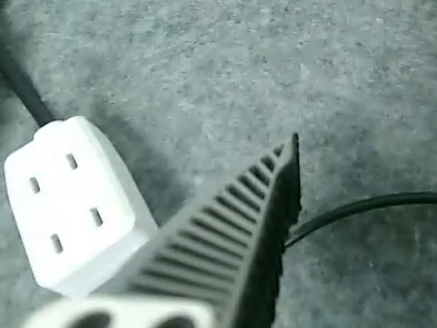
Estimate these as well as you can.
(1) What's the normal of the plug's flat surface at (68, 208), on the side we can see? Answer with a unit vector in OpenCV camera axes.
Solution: [-0.29, -0.39, -0.87]
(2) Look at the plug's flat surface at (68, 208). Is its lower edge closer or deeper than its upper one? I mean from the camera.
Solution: closer
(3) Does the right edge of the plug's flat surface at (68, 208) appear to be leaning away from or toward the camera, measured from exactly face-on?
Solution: toward the camera
